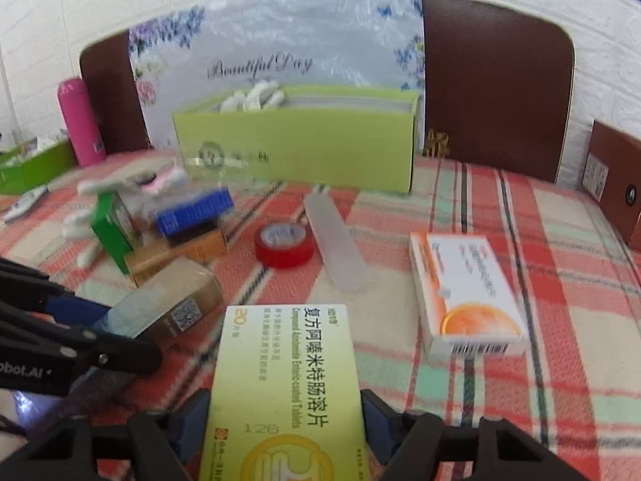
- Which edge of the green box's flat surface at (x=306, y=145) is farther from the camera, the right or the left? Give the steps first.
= Normal (right, down, forward): (-0.29, 0.56, -0.78)
Result: left
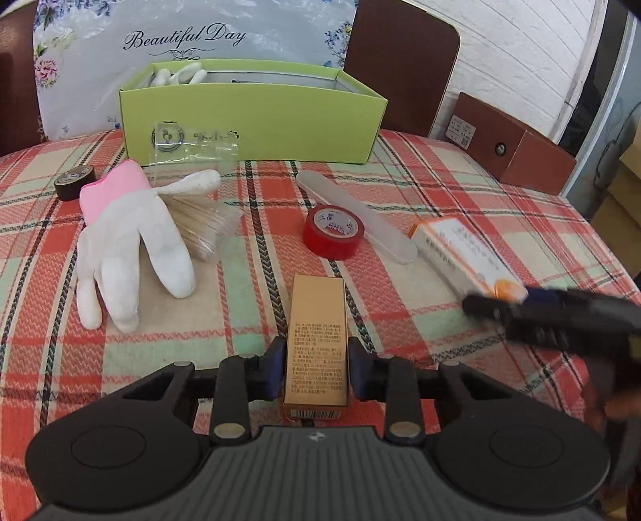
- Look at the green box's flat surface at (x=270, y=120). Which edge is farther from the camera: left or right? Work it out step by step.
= Normal (right, down, forward): (0.27, 0.76, -0.60)
Result: right
